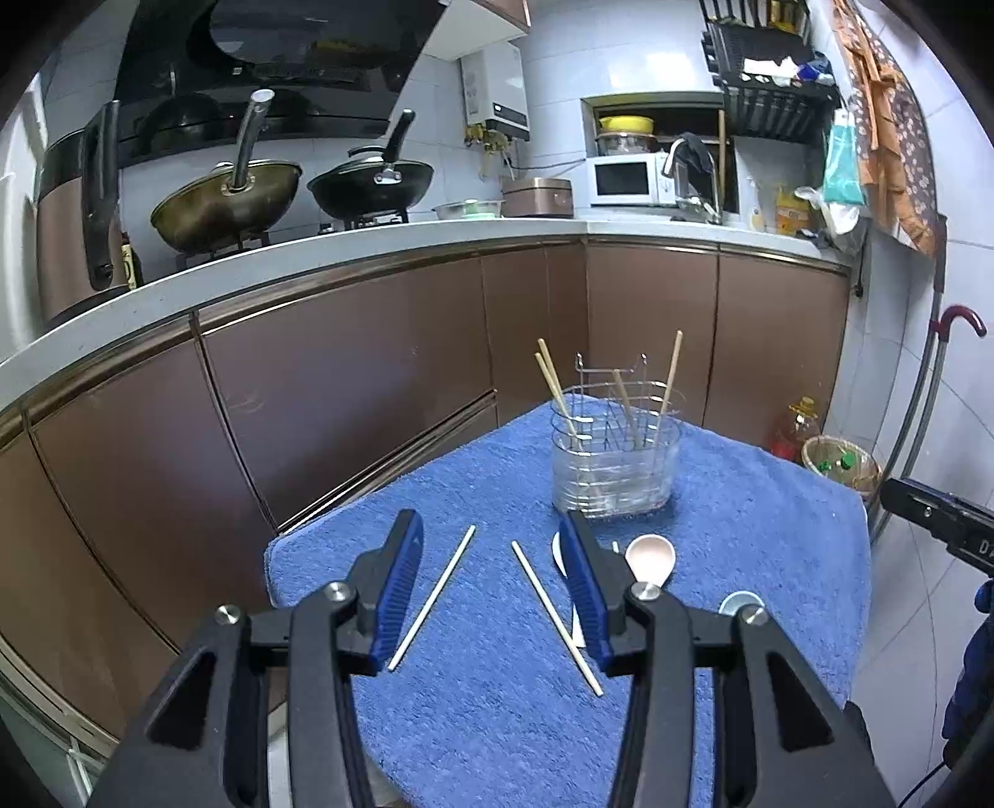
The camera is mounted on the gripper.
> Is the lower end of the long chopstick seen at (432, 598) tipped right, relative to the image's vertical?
No.
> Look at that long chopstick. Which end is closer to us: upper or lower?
The lower end.
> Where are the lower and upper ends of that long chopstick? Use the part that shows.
(389, 670) and (474, 525)
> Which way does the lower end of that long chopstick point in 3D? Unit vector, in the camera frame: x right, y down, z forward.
[-0.32, 0.42, -0.85]
